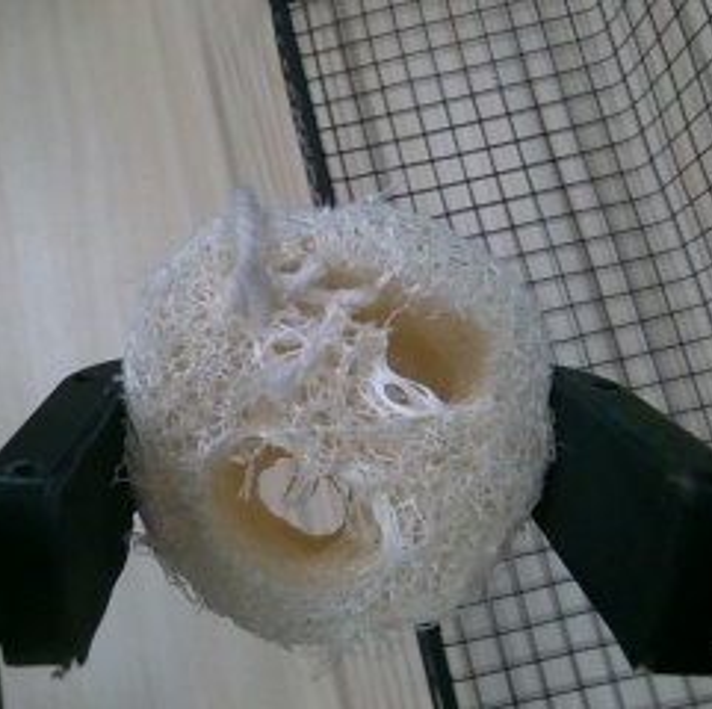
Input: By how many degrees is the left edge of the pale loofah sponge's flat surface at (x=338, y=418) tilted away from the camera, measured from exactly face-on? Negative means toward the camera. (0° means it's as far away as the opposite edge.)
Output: -7
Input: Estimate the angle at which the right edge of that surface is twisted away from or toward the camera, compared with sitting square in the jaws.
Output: 0 degrees
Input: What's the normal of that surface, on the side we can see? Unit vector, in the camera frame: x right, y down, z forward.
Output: x=0.14, y=0.01, z=-0.99
